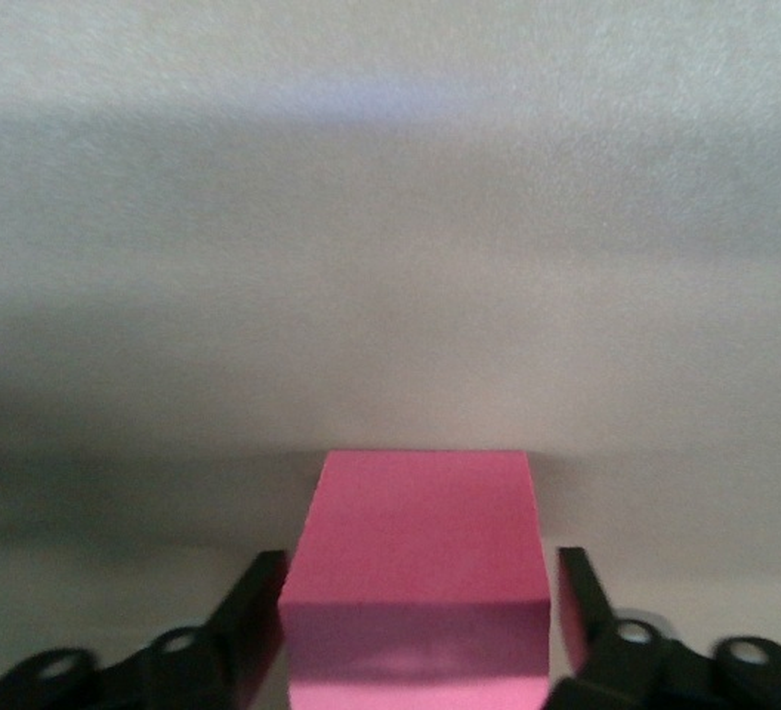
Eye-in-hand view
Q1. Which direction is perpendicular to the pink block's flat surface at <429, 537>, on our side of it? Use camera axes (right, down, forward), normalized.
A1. (-0.04, -0.93, -0.37)

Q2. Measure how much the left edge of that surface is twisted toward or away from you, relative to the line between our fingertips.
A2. 1 deg toward

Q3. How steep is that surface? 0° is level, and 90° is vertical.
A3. 90 deg

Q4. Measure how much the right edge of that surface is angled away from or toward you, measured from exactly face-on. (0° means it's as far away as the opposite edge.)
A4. 2 deg toward

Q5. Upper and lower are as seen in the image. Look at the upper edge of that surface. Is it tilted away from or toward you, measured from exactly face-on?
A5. away

